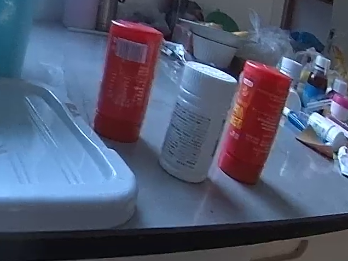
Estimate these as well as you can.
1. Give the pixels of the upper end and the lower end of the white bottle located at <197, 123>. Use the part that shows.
<213, 67> and <178, 178>
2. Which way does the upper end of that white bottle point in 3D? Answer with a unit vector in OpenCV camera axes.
[0.32, -0.91, -0.28]
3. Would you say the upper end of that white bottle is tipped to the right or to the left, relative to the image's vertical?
Right
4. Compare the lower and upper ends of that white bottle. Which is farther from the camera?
Lower
